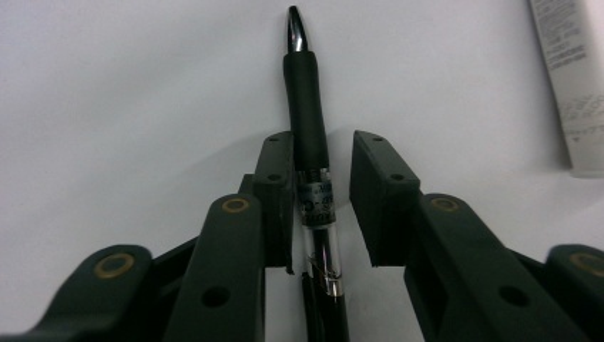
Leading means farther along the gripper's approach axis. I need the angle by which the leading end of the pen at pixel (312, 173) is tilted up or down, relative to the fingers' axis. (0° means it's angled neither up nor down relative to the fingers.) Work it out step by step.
Ends: upper (294, 6); lower (331, 341)
Axis, lower to upper (right, down, forward): [-0.11, -0.99, -0.03]
Fingers: [0.00, -0.30, 0.95]
Result: 74° up
